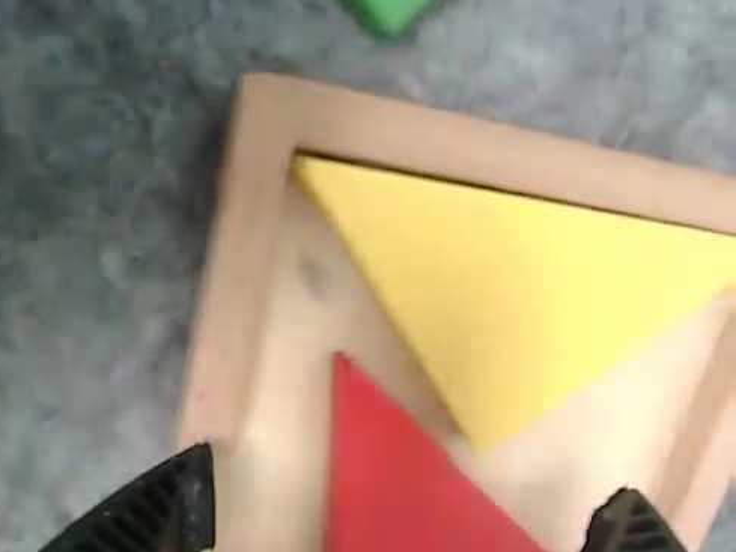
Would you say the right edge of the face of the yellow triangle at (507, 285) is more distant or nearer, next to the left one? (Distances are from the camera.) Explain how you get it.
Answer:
Normal (right, down, forward): x=0.31, y=0.20, z=-0.93
Result: more distant
